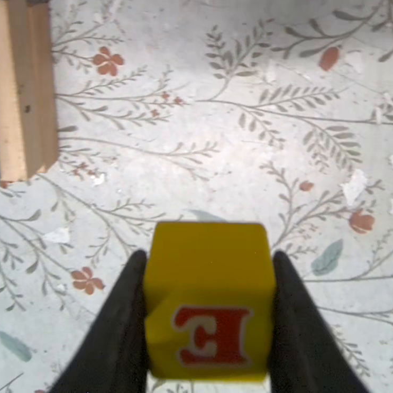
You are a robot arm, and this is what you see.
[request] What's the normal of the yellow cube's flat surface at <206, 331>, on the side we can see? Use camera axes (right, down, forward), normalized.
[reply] (-0.02, 0.60, -0.80)
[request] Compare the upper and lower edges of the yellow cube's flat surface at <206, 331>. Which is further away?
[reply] the lower edge
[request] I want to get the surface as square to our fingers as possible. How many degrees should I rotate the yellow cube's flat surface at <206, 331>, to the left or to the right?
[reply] 0 deg
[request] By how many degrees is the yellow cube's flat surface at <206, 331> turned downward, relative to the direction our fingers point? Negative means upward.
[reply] -9
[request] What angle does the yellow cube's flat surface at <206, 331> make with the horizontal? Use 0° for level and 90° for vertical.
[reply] 8 deg
